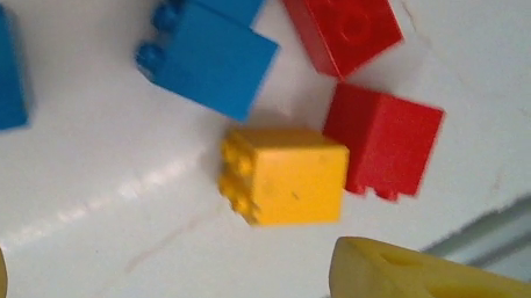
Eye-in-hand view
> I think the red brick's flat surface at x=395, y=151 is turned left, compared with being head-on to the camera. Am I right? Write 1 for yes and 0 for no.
0
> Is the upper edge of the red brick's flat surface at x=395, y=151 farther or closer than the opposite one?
closer
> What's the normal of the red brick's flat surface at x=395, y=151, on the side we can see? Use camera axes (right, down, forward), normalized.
(0.39, 0.28, -0.88)
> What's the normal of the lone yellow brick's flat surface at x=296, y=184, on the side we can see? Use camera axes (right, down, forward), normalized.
(0.39, 0.28, -0.88)
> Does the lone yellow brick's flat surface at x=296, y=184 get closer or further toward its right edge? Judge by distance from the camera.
further
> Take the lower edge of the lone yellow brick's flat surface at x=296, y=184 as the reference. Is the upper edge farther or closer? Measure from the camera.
closer
